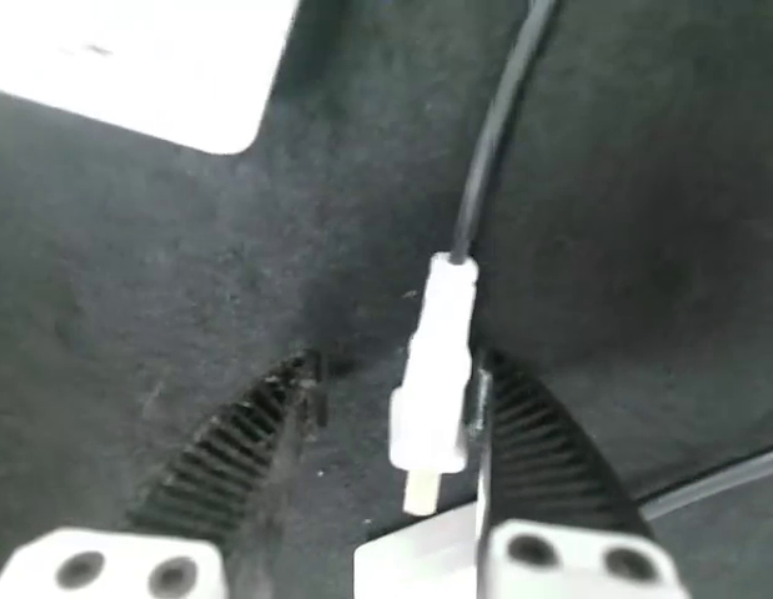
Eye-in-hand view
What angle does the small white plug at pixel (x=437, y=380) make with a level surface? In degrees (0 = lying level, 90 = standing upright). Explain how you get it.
Ends: lower (x=417, y=515); upper (x=455, y=255)
Axis, upper to lower (right, down, forward): x=-0.14, y=0.98, z=0.12
Up: x=0.01, y=0.54, z=-0.84
Result: 26°.
